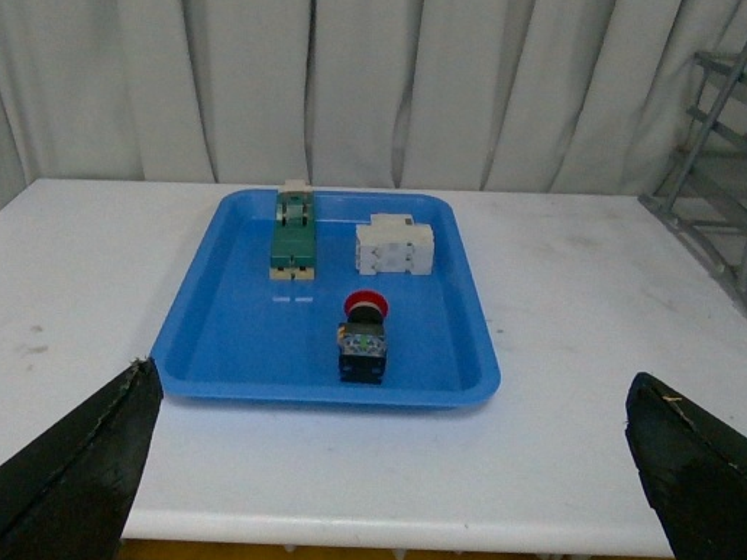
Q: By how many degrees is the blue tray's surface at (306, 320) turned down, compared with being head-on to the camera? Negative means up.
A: -52
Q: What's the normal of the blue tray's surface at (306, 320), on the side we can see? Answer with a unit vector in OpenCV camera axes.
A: (0.05, -0.82, -0.56)
